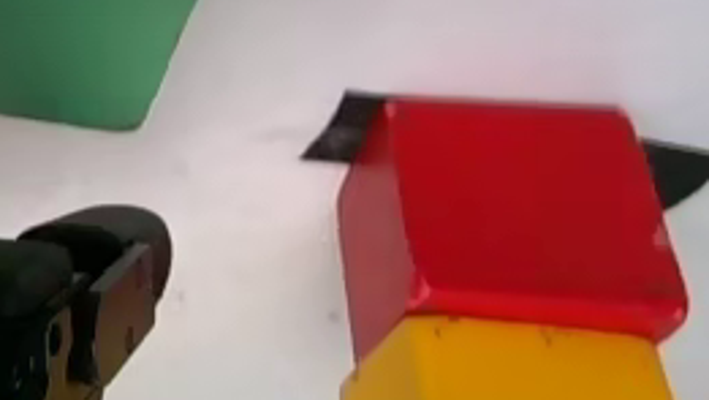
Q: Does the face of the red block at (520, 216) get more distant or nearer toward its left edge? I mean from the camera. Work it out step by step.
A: Normal (right, down, forward): [0.22, -0.51, -0.83]
Result: nearer
